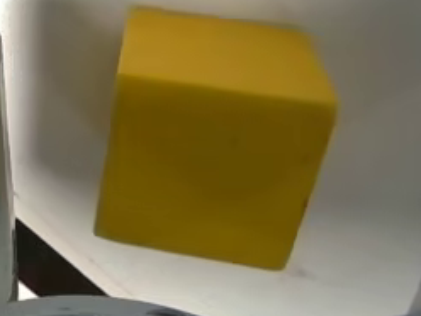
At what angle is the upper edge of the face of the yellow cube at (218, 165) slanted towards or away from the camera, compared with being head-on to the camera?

Towards the camera by 28°

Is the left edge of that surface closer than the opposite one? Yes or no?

Yes

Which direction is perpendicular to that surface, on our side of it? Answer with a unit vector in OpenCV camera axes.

[0.12, 0.45, -0.89]

